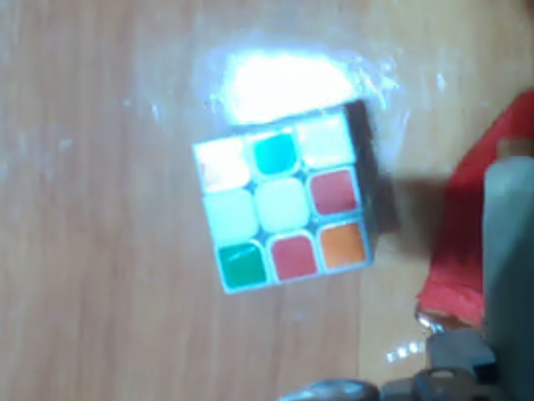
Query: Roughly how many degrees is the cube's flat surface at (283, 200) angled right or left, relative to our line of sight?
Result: 8 degrees left.
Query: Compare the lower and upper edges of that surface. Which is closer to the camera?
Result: The upper edge.
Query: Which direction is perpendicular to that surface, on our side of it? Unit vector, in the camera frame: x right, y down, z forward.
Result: (-0.15, 0.15, -0.98)
